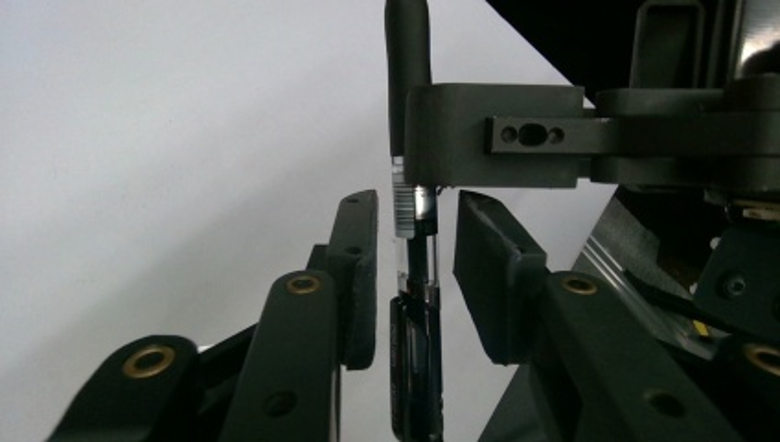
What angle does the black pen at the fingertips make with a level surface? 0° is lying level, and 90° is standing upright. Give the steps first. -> Ends: upper (x=397, y=0); lower (x=424, y=440)
Axis, lower to upper (right, down, forward): x=-0.07, y=-0.99, z=-0.11
Up: x=0.38, y=-0.36, z=-0.85
Result: 25°
